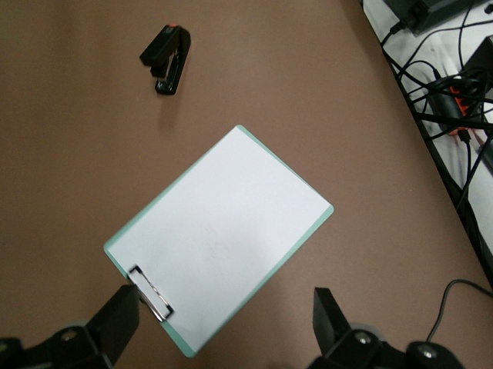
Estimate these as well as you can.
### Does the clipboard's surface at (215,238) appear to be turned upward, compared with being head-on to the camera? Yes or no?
yes

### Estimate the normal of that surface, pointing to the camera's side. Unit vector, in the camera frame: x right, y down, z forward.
(-0.09, -0.32, -0.94)

